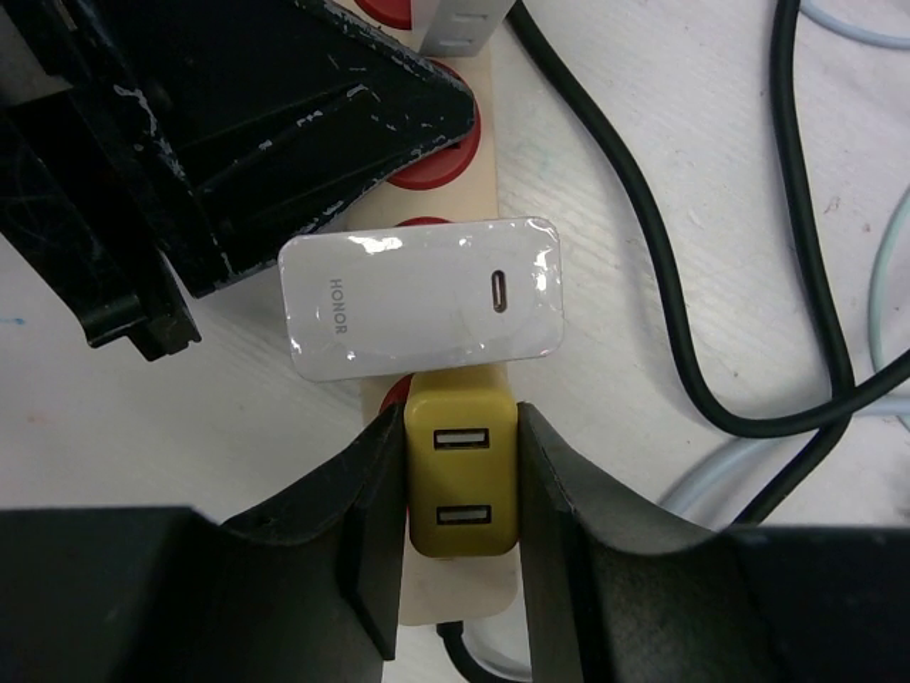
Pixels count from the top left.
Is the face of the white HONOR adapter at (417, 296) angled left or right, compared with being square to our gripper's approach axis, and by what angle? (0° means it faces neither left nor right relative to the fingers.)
right by 4 degrees

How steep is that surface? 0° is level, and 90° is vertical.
4 degrees

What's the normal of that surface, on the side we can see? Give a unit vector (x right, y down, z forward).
x=0.04, y=0.16, z=-0.99

